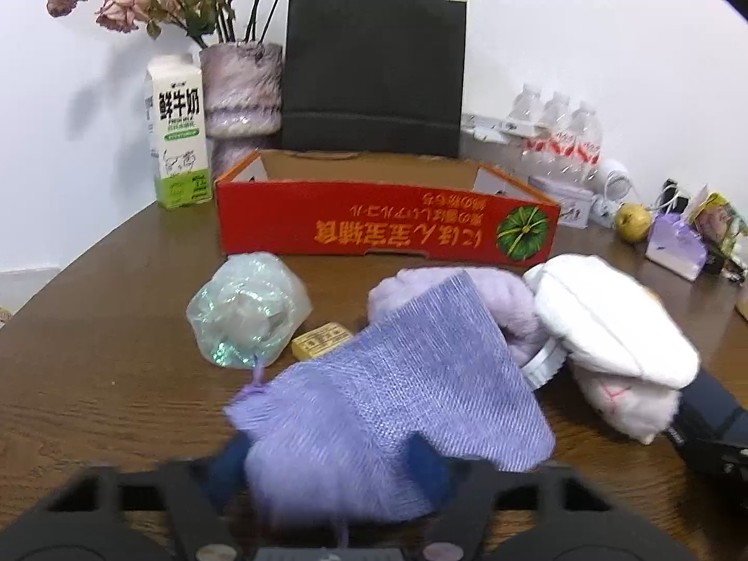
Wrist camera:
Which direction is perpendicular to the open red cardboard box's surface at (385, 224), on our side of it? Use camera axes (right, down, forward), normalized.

x=0.11, y=0.48, z=-0.87

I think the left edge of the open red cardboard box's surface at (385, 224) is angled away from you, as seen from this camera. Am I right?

No

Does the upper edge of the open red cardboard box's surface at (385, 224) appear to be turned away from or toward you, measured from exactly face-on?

Toward me

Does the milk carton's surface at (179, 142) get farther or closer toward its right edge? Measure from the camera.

Farther

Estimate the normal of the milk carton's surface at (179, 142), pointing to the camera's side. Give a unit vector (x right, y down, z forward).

x=0.66, y=0.36, z=-0.66

